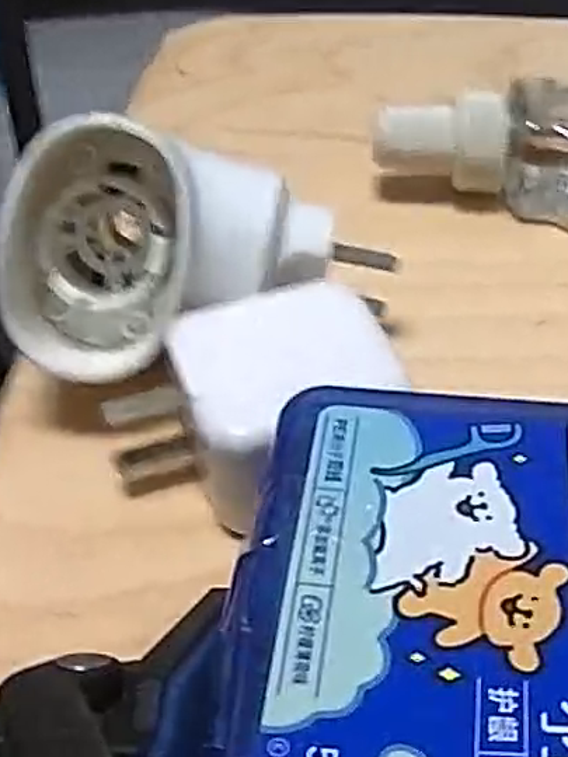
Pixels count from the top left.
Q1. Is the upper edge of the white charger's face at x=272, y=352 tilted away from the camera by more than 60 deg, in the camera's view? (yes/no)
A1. No.

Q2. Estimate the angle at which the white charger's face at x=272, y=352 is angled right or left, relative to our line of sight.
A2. Left by 7 deg.

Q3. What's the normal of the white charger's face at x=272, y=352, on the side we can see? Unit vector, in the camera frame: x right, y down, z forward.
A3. [-0.09, -0.69, -0.72]

